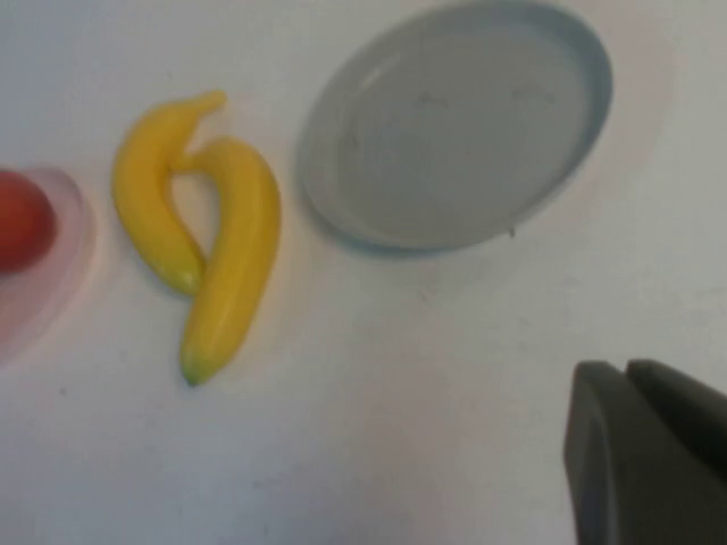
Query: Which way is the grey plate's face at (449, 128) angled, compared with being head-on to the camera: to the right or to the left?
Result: left
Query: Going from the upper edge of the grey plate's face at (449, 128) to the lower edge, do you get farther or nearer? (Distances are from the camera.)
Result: nearer
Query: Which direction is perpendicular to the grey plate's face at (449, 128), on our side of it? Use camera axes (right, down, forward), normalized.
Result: x=-0.39, y=-0.48, z=-0.79
